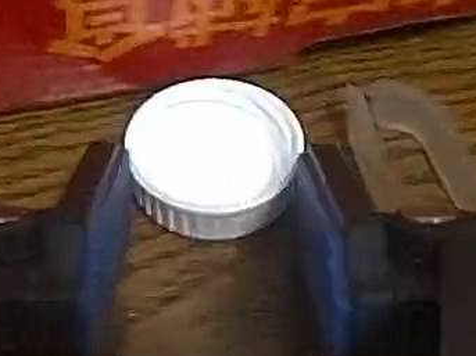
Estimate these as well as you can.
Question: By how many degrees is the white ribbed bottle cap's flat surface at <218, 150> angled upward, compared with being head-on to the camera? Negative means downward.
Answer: 43

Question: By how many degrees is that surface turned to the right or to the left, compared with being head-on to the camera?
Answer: 4° left.

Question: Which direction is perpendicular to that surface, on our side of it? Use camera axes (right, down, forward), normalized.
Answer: [-0.04, -0.67, -0.75]

